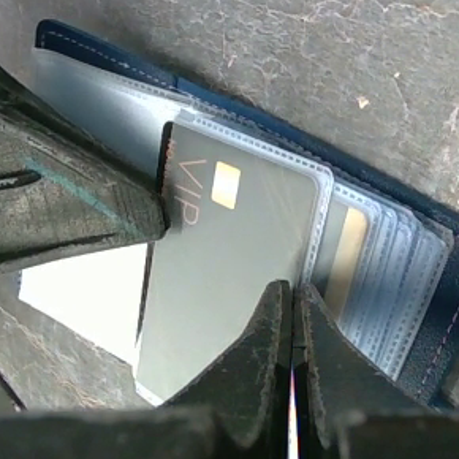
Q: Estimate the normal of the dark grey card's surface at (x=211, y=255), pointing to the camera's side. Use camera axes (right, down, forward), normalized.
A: (-0.66, 0.21, -0.72)
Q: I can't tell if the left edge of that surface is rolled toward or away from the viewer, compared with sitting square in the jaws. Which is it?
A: away from the viewer
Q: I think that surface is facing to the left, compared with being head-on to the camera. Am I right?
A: yep
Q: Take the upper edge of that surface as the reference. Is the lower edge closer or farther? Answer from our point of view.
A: farther
